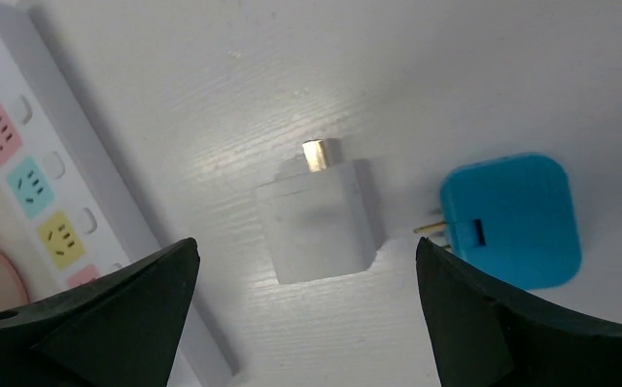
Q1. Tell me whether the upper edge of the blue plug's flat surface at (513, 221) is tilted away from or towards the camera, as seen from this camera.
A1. Towards

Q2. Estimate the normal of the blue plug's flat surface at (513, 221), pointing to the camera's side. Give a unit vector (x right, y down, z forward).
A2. x=-0.33, y=0.16, z=-0.93

